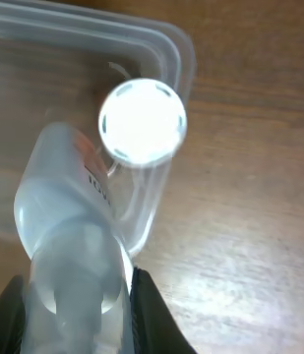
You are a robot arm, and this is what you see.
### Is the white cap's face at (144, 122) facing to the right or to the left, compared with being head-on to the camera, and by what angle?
10° to the right

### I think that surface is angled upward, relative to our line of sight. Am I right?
No

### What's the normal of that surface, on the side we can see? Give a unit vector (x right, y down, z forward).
x=0.18, y=0.34, z=-0.92

